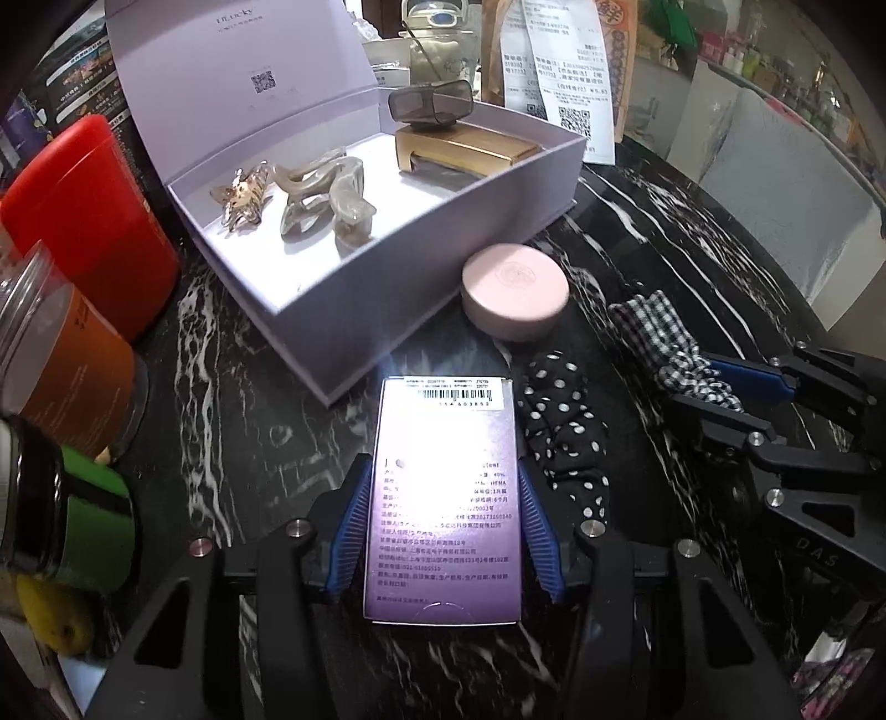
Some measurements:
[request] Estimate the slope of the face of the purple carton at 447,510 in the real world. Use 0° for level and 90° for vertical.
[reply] 2°
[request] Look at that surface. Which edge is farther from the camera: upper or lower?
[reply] Upper
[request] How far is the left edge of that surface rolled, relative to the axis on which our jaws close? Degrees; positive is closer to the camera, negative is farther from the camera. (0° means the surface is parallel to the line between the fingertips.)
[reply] 0
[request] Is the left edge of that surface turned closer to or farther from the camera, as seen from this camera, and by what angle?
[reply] Closer by 2°
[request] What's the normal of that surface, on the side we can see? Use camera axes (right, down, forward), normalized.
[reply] [0.02, -0.56, -0.83]
